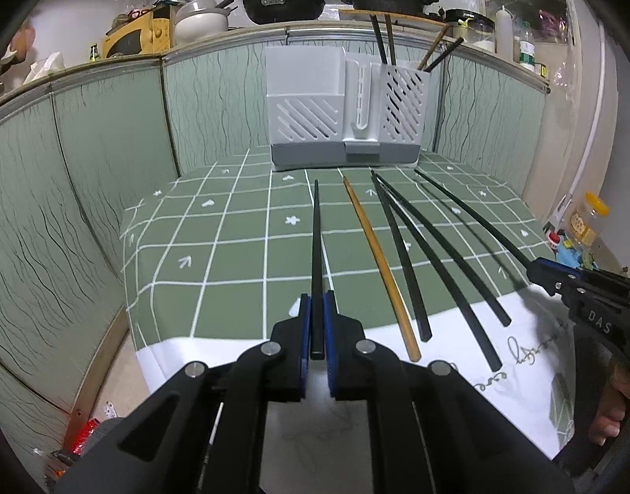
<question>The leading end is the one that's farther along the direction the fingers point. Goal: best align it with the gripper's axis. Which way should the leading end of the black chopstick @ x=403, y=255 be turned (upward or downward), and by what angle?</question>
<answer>turn it down by 26 deg</answer>
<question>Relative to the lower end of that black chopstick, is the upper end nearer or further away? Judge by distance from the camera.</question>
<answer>further away</answer>
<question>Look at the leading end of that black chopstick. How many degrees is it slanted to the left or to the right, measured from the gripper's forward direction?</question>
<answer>right by 3 deg</answer>
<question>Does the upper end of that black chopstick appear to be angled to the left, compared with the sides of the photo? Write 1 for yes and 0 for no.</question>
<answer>1</answer>
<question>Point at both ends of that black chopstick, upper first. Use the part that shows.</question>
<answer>x=372, y=170 and x=427, y=341</answer>
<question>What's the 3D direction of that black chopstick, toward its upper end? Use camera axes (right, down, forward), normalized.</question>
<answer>(0.03, -0.67, 0.74)</answer>
